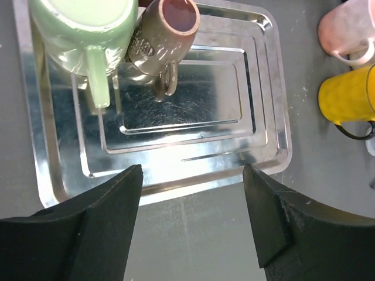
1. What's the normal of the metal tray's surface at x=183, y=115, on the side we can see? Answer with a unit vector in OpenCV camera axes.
[0.41, -0.04, -0.91]
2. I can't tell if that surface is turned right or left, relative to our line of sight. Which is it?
right
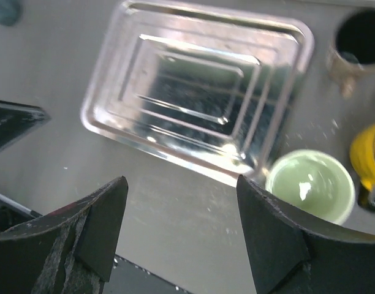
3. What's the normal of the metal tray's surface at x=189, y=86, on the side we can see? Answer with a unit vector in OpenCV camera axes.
[-0.30, -0.08, -0.95]
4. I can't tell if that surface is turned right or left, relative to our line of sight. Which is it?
left
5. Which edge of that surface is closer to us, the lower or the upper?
the lower edge
